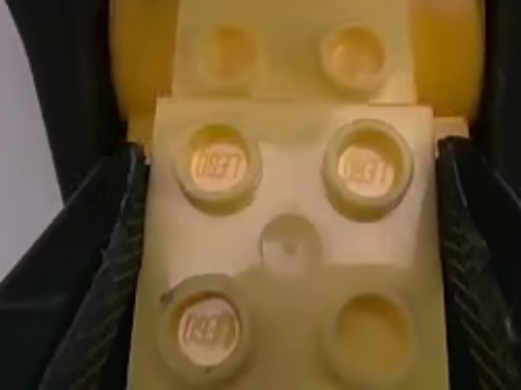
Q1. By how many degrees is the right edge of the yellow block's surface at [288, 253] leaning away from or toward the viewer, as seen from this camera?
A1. 1 degree toward

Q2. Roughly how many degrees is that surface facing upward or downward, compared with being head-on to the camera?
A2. 4 degrees up

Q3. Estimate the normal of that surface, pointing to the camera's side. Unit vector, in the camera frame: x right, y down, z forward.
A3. (-0.04, -0.13, -0.99)

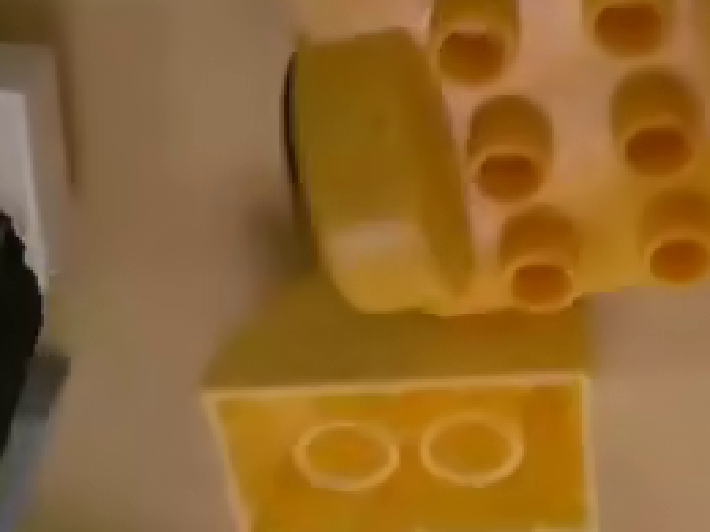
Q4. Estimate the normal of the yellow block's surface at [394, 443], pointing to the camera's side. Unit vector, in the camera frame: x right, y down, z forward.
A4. (-0.08, 0.70, -0.71)

